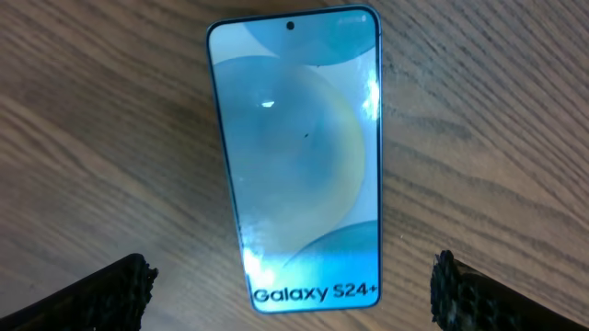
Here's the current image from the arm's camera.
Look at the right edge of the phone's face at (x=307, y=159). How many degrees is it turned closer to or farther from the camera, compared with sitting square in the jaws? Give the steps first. Normal (right, down, forward): x=-0.02, y=0.31, z=-0.95
Line between the fingertips: x=1.00, y=0.01, z=0.00
Result: 1 degree closer.
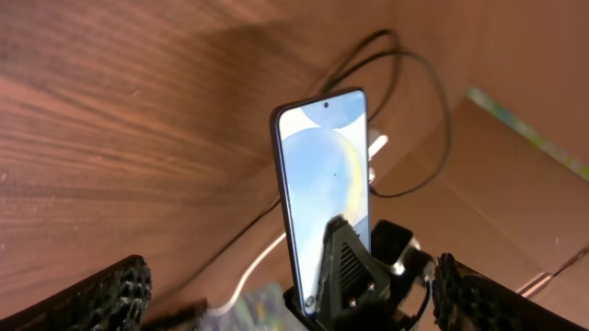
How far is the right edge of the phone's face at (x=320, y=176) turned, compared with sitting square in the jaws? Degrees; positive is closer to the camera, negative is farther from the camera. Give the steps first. Normal (right, down, forward): x=0.60, y=0.24, z=-0.77
Line between the fingertips: x=1.00, y=0.01, z=0.00
Result: -37
